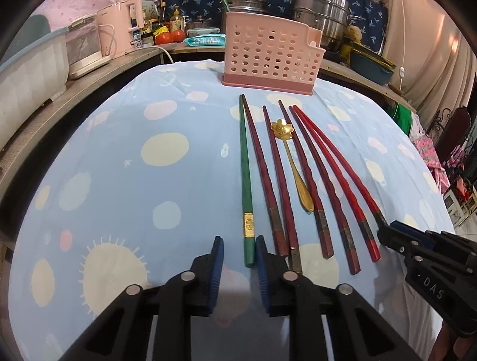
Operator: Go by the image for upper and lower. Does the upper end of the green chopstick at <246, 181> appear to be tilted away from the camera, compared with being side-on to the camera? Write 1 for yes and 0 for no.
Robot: 1
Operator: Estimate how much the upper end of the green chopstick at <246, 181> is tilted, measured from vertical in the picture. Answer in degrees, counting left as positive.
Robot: 3
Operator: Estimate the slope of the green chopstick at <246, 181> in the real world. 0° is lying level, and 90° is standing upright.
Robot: 0 degrees.
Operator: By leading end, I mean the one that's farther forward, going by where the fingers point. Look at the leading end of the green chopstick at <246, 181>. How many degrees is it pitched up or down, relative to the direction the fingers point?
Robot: 40 degrees up.
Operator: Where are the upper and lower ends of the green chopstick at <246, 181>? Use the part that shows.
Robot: <240, 94> and <250, 267>
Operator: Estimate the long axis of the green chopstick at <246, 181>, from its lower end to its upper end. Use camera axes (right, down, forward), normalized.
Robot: (-0.02, -0.78, 0.63)
